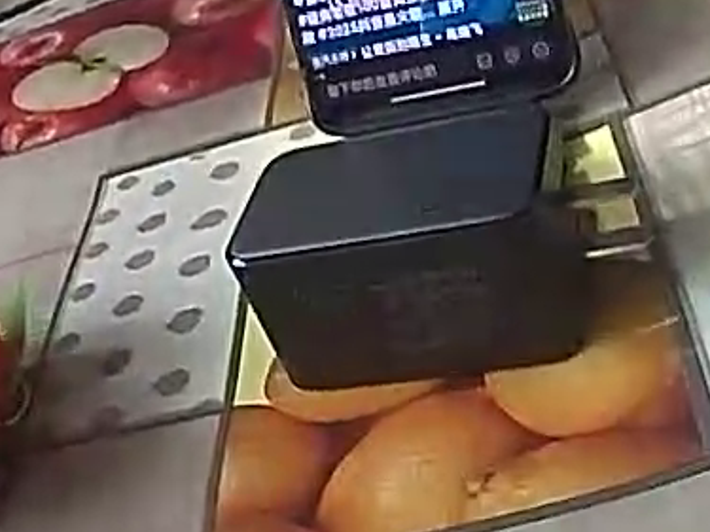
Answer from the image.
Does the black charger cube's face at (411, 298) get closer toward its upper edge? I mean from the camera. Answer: yep
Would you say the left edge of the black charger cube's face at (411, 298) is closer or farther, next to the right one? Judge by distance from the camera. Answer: farther
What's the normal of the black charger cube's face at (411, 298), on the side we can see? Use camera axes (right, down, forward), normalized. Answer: (-0.23, 0.59, -0.78)
